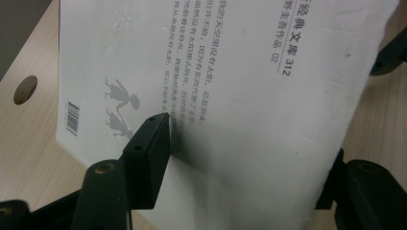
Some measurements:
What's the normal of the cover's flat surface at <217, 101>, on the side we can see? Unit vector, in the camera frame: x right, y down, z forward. x=-0.56, y=0.08, z=-0.82
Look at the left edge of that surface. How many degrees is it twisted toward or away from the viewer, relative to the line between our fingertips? 34 degrees away
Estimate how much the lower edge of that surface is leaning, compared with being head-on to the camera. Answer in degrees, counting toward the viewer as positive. -2
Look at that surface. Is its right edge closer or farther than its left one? closer
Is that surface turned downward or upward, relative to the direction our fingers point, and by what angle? 12 degrees up
